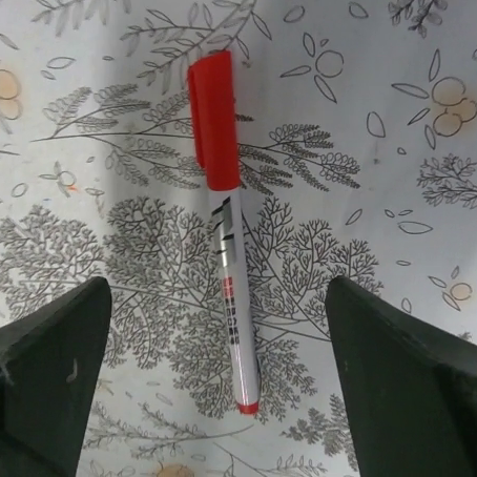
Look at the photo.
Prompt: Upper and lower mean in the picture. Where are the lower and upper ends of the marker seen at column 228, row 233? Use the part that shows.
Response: column 249, row 414 and column 208, row 53

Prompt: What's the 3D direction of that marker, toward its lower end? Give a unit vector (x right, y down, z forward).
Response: [0.09, 0.88, 0.47]

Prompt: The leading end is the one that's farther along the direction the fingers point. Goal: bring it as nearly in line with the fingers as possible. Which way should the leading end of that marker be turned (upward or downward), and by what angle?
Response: turn it 67° downward

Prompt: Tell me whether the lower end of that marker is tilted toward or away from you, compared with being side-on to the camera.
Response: away from me

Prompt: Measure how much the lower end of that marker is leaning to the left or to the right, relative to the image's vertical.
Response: 7° to the right

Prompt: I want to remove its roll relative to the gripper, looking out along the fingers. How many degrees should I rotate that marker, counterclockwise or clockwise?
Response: turn it 6° clockwise

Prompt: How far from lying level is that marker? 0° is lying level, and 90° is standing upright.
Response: 2°

